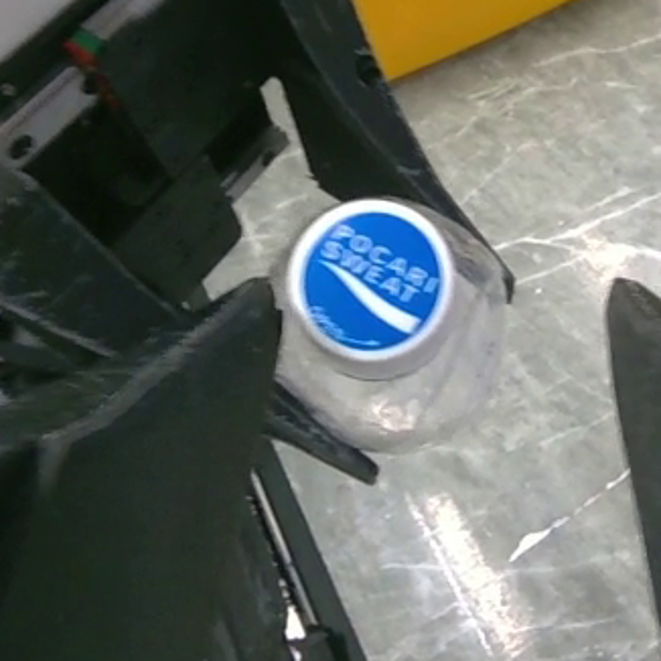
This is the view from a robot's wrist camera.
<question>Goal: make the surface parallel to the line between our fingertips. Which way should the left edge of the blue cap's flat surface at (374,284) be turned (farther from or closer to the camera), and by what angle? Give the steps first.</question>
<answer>Normal (right, down, forward): x=-0.14, y=-0.11, z=-0.98
Line between the fingertips: x=0.98, y=0.02, z=-0.18
Result: turn it farther from the camera by 2 degrees</answer>
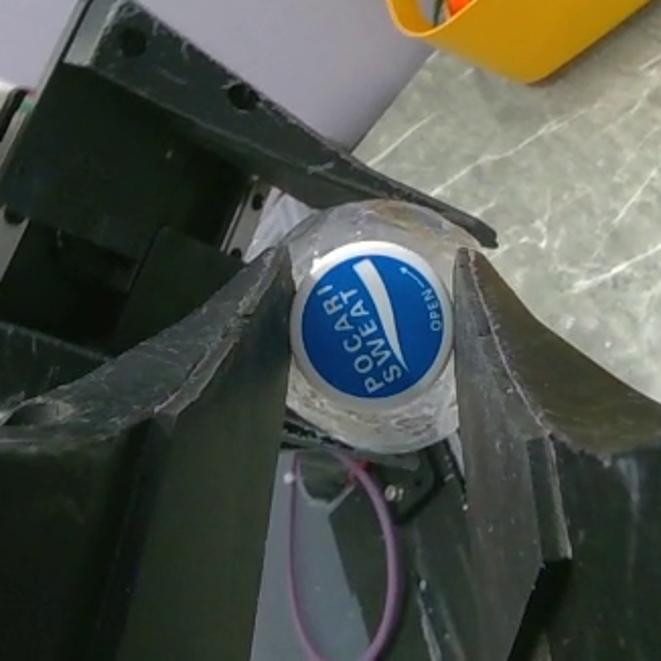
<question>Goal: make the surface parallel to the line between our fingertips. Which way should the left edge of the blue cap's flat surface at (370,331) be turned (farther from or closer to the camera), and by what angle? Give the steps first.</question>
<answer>Normal (right, down, forward): x=-0.02, y=0.17, z=-0.99
Line between the fingertips: x=1.00, y=0.01, z=-0.10
Result: turn it farther from the camera by 5 degrees</answer>
